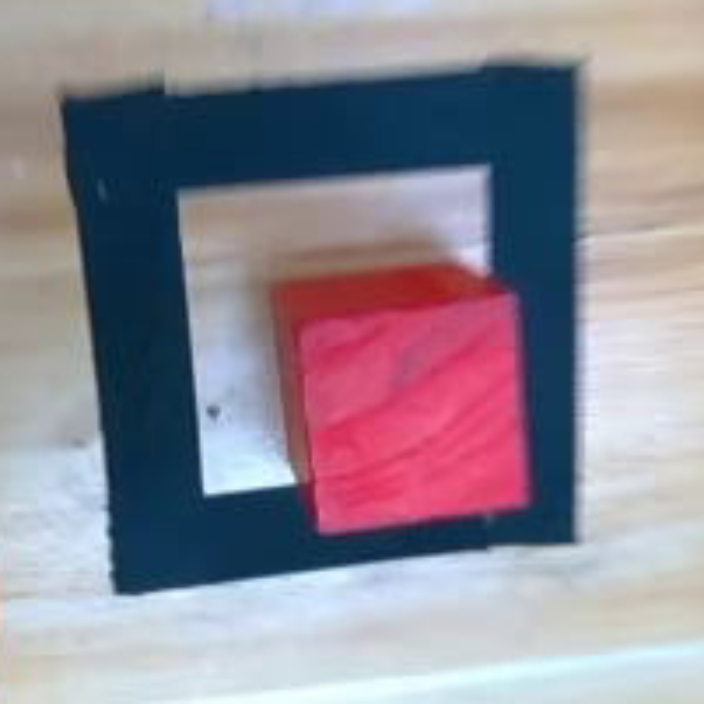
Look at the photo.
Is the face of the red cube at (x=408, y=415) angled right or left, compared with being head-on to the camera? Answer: right
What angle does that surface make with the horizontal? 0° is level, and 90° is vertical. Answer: 2 degrees
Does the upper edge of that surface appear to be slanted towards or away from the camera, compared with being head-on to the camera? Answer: towards the camera
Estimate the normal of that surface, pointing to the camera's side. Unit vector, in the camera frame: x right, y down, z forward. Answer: [0.17, 0.25, -0.95]
